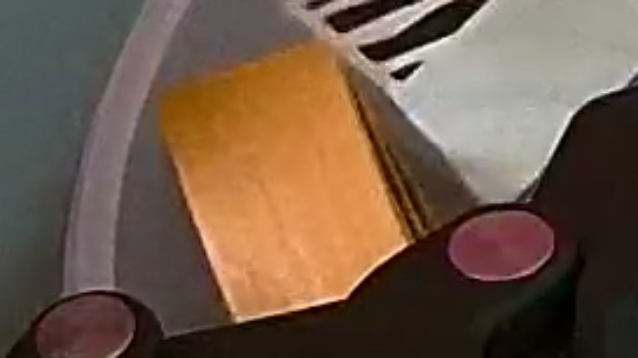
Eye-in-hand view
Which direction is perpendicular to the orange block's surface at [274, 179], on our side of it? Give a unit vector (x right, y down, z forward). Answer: (-0.34, -0.02, -0.94)
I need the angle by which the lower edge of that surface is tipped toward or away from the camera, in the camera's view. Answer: toward the camera by 2 degrees
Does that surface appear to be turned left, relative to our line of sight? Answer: yes
